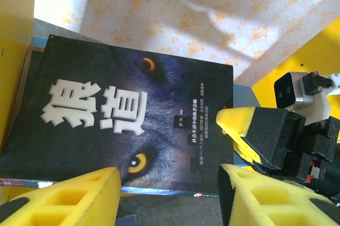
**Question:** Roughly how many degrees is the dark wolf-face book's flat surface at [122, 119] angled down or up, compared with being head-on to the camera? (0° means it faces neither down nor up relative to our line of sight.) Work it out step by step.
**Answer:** Normal (right, down, forward): (0.23, -0.31, -0.92)
Result: 16 degrees up

